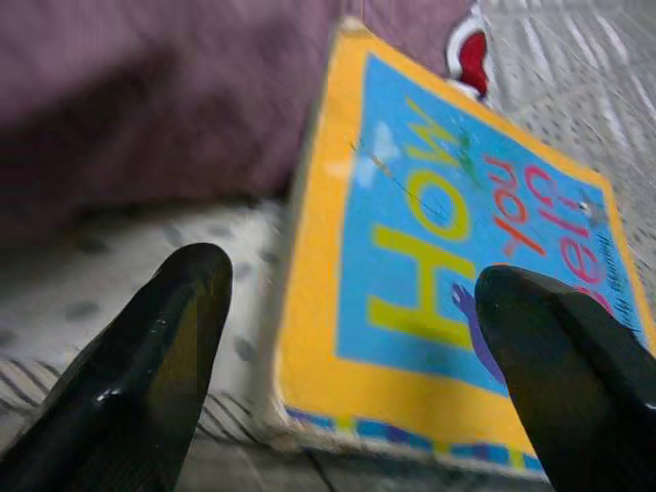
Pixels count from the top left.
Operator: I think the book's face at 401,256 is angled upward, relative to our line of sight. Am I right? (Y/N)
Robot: Y
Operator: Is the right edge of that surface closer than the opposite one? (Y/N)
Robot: N
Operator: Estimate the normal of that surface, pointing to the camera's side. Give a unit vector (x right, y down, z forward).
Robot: (0.47, -0.41, -0.78)
